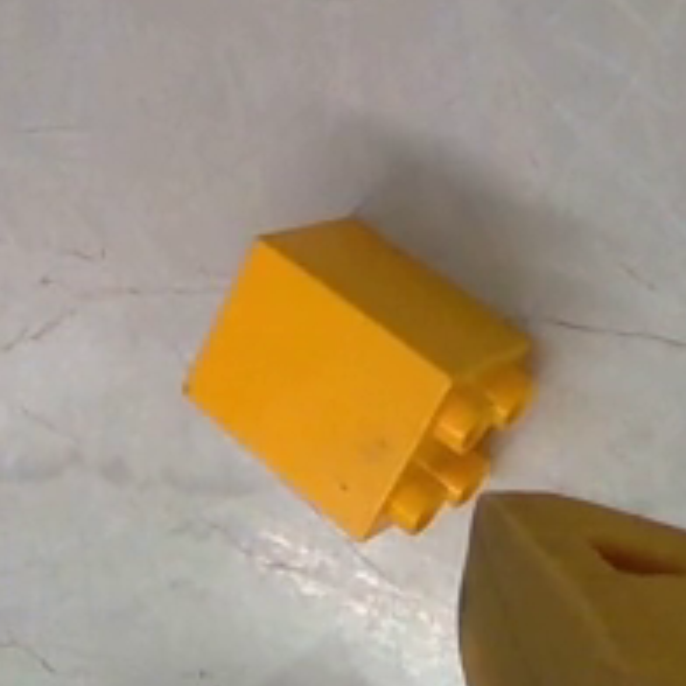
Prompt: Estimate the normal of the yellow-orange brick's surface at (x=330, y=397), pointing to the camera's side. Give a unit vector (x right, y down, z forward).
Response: x=-0.47, y=0.17, z=-0.86

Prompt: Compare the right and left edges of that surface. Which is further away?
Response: Left

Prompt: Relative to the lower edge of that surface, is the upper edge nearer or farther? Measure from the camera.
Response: Nearer

